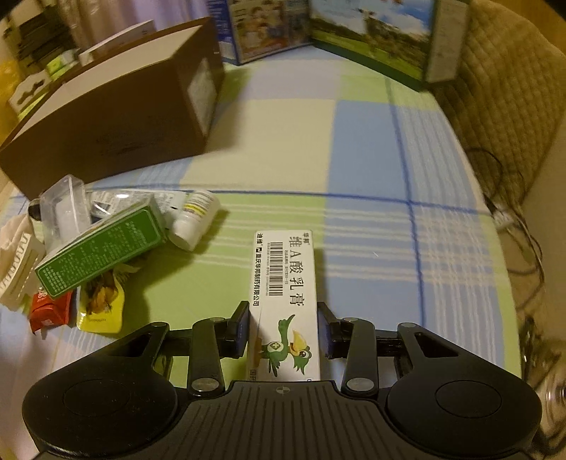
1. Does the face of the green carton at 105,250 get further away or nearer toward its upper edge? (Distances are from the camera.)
Nearer.
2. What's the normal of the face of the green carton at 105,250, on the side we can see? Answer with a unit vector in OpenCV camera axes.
[0.40, 0.23, -0.89]
